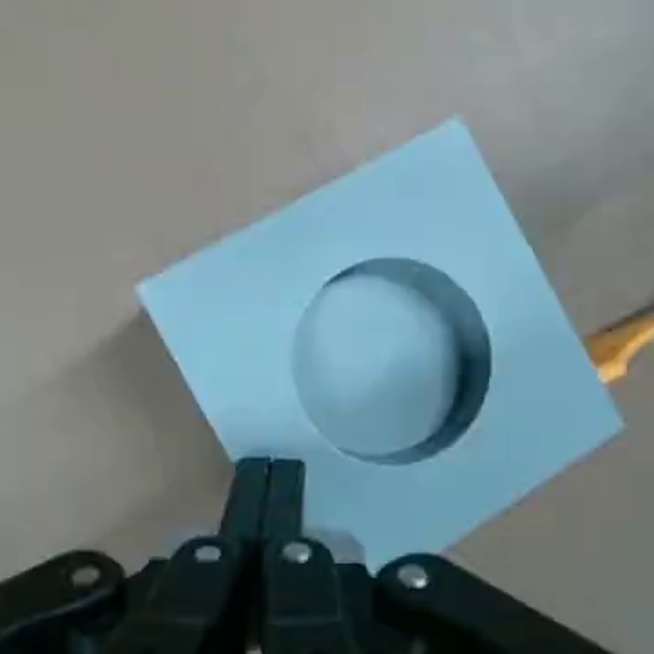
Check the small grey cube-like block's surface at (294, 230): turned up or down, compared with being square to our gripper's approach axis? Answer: Up
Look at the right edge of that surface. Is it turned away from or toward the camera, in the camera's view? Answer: Away
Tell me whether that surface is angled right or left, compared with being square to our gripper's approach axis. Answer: Right
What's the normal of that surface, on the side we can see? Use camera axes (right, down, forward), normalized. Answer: x=0.20, y=0.00, z=-0.98
